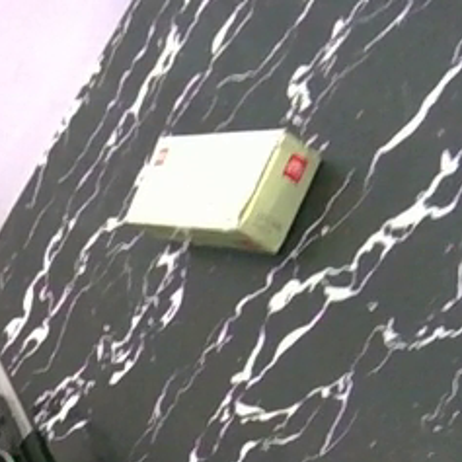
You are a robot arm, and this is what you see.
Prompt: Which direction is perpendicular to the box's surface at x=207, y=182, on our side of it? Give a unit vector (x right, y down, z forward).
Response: [-0.68, -0.39, -0.61]

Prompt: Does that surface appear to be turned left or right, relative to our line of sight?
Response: left

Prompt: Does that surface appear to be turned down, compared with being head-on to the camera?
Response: no

